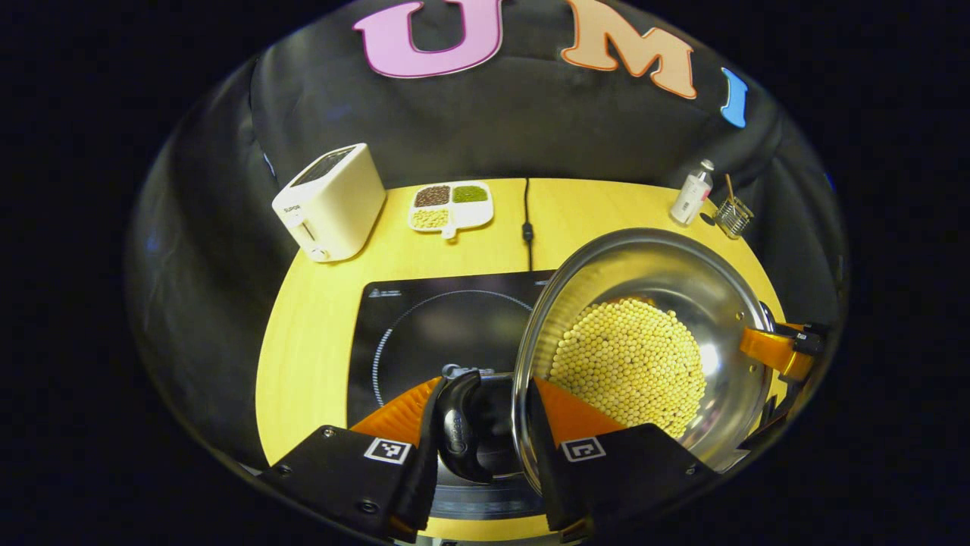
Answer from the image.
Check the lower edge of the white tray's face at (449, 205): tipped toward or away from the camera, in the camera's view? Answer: Toward
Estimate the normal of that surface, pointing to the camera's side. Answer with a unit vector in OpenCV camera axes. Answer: x=-0.02, y=-0.55, z=-0.84
